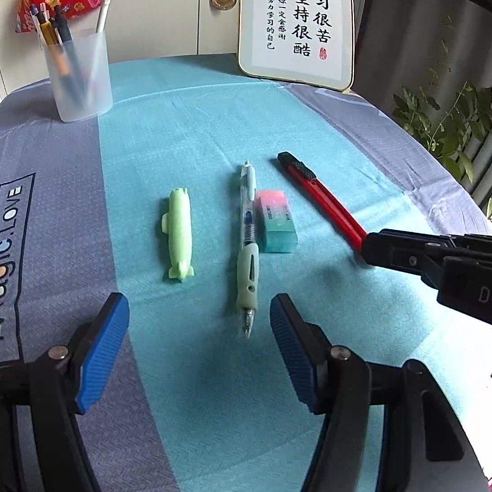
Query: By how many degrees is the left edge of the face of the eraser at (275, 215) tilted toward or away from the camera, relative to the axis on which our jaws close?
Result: 1 degree toward
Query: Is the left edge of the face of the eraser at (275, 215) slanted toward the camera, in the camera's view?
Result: Yes
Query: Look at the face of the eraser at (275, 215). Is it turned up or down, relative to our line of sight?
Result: Up
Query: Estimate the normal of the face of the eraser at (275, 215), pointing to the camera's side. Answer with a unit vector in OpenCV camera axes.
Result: [0.15, -0.60, -0.79]
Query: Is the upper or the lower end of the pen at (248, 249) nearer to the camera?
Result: Lower
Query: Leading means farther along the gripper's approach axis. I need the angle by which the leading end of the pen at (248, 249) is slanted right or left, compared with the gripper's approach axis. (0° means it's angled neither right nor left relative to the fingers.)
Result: 7 degrees right
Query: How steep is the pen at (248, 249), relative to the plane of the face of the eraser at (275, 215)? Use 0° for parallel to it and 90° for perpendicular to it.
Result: 0 degrees
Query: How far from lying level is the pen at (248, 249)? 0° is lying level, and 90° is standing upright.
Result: 1 degree
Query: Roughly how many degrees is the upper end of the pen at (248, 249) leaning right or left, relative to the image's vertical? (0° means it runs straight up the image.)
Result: 0 degrees
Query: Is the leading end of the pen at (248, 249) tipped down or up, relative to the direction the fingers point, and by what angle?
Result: 34 degrees up
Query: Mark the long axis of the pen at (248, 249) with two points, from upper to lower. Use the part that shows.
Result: (246, 161) and (246, 336)
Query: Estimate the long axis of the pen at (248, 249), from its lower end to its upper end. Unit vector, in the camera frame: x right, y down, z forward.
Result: [0.00, -0.79, 0.61]
